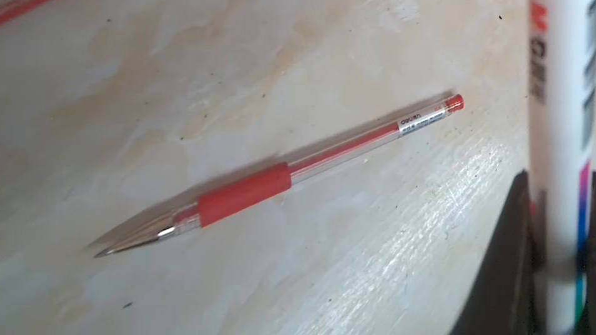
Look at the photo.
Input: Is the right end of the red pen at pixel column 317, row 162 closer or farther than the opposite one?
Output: Farther.
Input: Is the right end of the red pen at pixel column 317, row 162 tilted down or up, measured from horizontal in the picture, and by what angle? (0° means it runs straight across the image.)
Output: Up by 23 degrees.
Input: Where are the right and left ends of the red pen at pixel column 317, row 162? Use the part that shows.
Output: column 463, row 99 and column 95, row 256
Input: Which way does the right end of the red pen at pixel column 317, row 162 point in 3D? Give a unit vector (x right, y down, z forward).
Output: [0.94, -0.29, 0.19]
